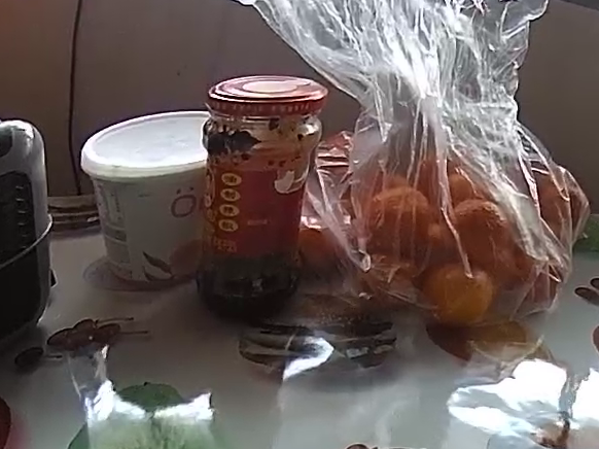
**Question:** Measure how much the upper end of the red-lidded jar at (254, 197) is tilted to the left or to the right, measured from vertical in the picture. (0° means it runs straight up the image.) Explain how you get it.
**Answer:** Ends: upper (270, 76); lower (247, 320)
Result: 5 degrees right.

